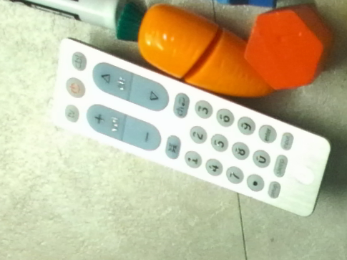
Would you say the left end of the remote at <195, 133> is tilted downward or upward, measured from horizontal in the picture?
up
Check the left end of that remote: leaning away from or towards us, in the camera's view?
away
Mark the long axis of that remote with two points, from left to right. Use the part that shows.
<51, 74> and <321, 185>
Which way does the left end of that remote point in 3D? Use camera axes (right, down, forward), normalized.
x=-0.90, y=-0.34, z=0.27
